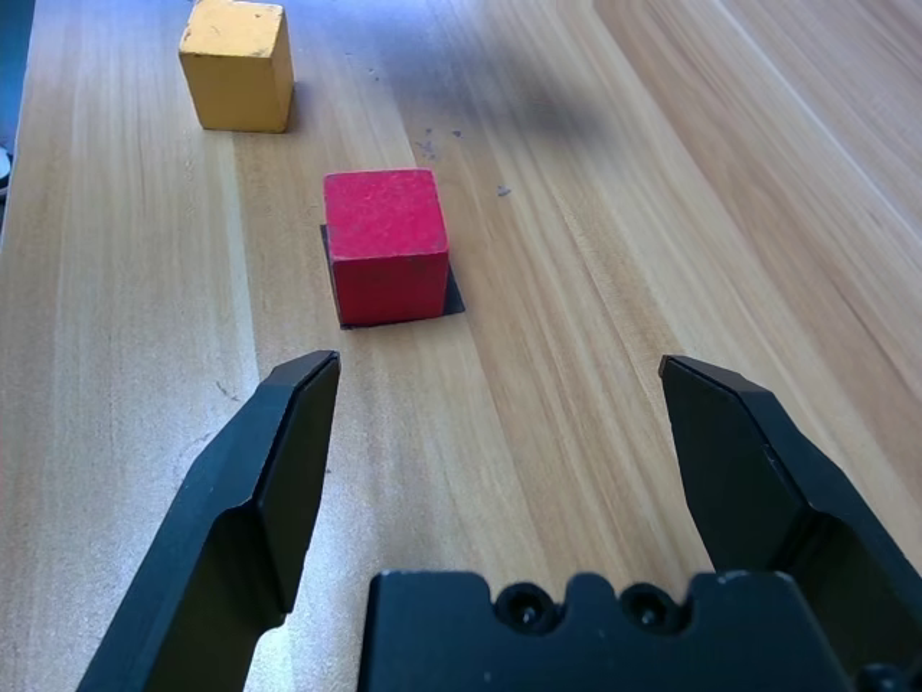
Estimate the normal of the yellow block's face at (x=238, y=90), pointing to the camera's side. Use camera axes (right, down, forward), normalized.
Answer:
[0.02, 0.86, -0.51]
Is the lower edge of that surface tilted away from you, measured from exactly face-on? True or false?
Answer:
True.
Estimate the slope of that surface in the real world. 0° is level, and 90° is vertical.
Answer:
90 degrees.
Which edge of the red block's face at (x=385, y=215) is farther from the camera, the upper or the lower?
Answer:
Upper.
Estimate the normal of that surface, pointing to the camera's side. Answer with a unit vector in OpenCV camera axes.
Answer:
[0.08, -0.50, -0.86]
